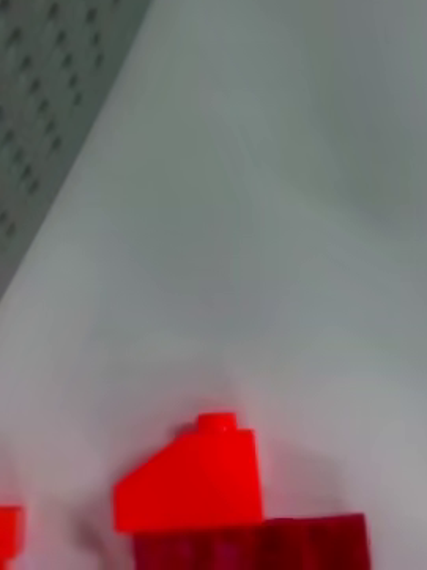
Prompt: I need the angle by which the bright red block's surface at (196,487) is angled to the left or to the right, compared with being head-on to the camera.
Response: to the right by 2 deg

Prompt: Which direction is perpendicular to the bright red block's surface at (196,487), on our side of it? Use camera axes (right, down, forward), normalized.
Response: [0.06, -0.18, -0.98]

